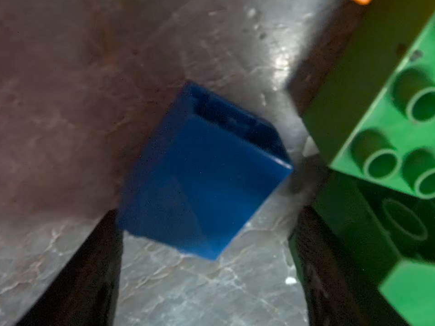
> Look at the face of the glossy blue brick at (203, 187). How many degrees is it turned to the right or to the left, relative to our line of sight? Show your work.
Normal (right, down, forward): [0.12, 0.67, -0.74]
Result: 7 degrees to the right
